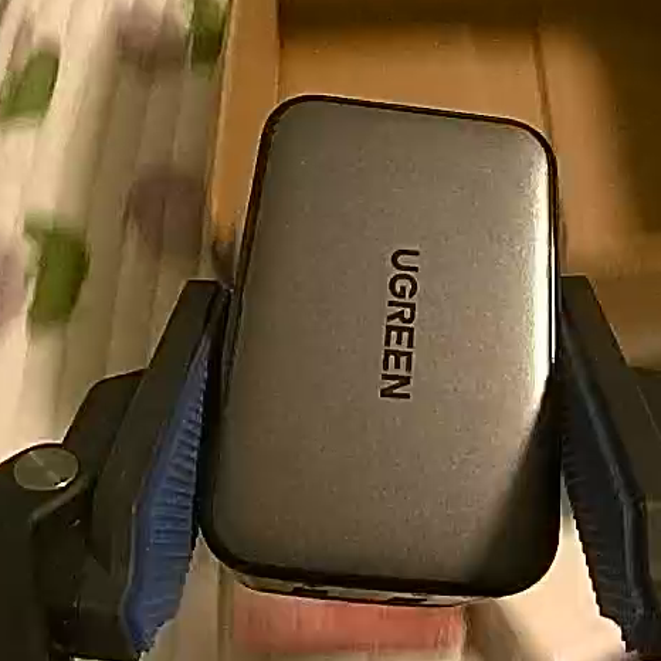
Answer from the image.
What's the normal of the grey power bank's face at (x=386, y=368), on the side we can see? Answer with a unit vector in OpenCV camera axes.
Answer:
[0.03, -0.33, -0.94]
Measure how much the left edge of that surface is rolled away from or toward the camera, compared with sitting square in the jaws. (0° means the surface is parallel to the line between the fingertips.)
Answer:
Toward the camera by 4 degrees
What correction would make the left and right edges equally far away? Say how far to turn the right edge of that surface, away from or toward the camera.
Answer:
Turn it toward the camera by 5 degrees
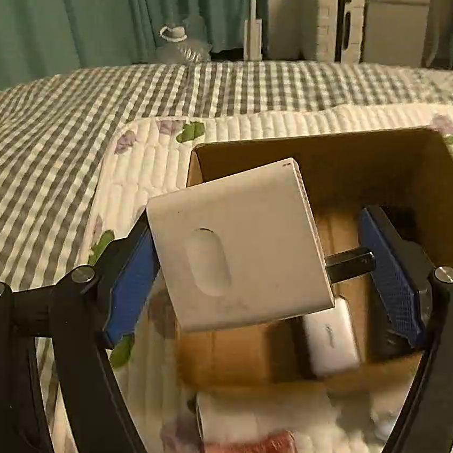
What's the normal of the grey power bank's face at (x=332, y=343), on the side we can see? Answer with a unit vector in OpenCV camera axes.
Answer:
[-0.04, -0.48, -0.88]
